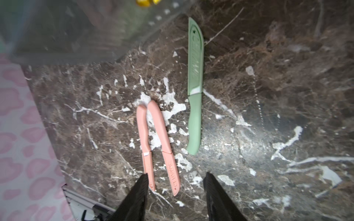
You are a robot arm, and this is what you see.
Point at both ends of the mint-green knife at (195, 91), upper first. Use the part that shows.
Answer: (196, 16) and (194, 154)
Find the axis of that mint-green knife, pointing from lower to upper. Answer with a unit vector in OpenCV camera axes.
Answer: [-0.03, -0.96, -0.28]
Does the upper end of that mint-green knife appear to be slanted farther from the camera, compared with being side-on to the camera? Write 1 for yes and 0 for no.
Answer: 0
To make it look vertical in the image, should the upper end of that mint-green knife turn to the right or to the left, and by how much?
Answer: turn it 1 degree to the left
